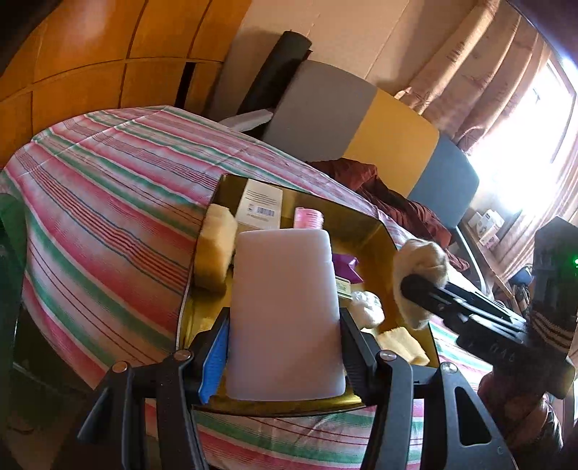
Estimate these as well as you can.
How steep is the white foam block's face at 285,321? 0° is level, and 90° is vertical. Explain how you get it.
Normal (right, down, forward): (0.02, -0.56, -0.83)
Up: (0.37, -0.69, -0.62)
Result: 25 degrees

